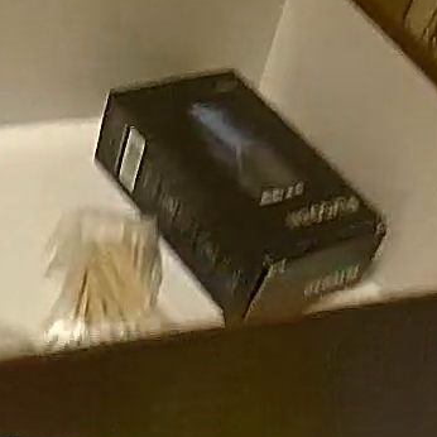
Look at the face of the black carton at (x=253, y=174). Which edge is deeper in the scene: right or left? Right.
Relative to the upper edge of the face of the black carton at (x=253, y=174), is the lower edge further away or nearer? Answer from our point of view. Nearer.
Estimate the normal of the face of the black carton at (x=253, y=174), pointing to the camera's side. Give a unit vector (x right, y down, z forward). (0.25, -0.73, -0.64)
